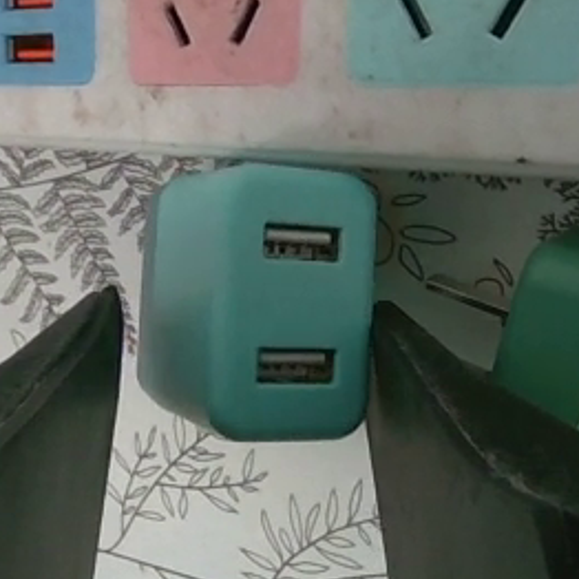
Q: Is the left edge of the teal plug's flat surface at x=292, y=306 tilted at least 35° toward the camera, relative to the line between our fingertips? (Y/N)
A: N
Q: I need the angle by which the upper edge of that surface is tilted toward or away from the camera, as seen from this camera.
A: toward by 7°
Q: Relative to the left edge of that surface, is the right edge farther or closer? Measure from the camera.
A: farther
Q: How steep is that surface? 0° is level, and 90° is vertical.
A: 51°
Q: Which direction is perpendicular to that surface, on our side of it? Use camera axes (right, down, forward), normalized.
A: x=0.33, y=0.10, z=-0.94
